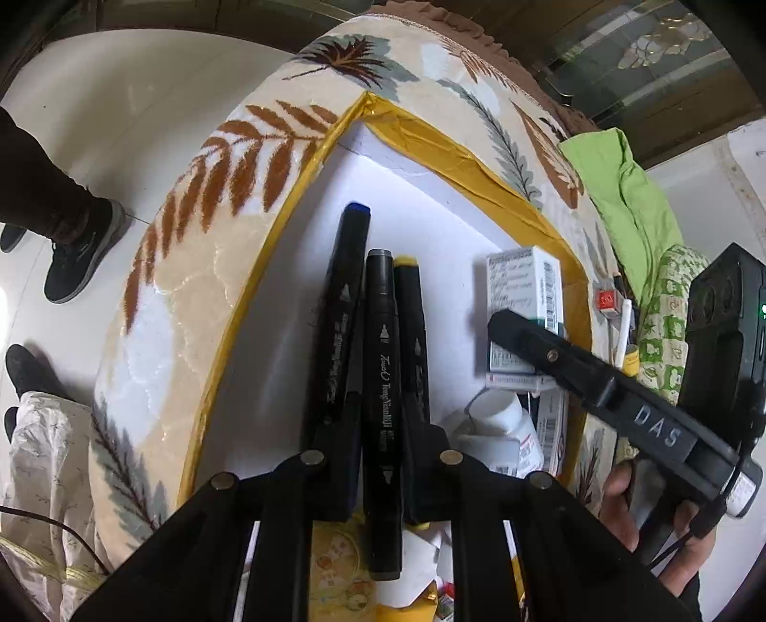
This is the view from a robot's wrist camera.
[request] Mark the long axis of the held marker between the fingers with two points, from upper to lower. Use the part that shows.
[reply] [380, 249] and [382, 581]
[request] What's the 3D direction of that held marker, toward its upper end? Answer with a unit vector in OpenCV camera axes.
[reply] [-0.01, -0.94, 0.34]
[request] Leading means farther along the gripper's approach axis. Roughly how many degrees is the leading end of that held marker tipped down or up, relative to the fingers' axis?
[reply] Up by 57 degrees
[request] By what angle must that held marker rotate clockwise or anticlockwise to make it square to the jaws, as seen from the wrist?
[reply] Turn it clockwise by 1 degree
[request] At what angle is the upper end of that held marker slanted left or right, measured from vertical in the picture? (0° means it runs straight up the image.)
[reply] 0 degrees
